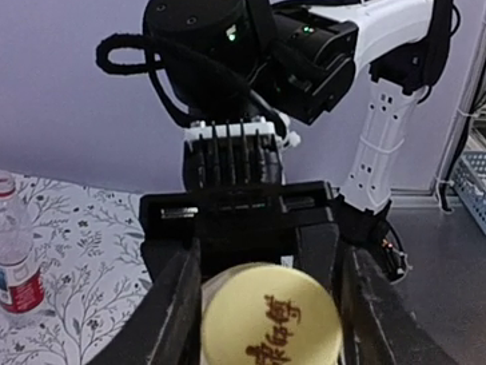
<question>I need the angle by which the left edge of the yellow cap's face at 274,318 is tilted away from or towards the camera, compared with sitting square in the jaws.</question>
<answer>5 degrees towards.</answer>
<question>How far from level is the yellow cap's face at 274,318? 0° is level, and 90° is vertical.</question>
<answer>32 degrees.</answer>
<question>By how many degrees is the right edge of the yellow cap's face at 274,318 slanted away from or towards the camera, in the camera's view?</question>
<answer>5 degrees away.</answer>
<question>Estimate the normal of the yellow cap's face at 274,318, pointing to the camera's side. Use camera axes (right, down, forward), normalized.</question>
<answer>[0.03, -0.39, -0.92]</answer>
